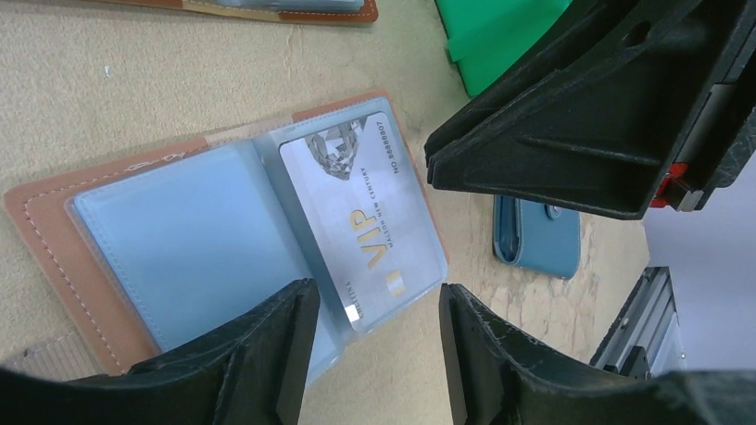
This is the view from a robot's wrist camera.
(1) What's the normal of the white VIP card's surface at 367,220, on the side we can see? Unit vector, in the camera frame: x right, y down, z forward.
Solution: x=0.53, y=-0.03, z=-0.85
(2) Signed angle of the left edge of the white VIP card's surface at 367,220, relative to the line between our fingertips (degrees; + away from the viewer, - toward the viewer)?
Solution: -34
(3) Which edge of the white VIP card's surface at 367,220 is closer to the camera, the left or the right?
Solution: left
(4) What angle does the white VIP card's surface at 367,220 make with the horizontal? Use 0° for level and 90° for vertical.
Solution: 11 deg
